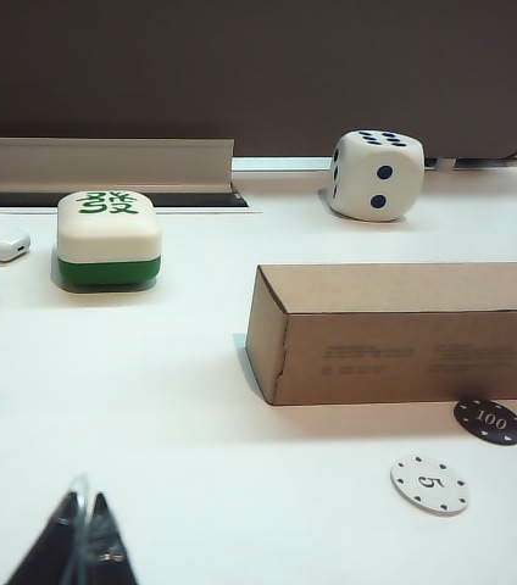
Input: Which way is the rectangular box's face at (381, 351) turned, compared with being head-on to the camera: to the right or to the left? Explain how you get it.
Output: Normal (right, down, forward): (0.26, 0.46, -0.85)
Result: right
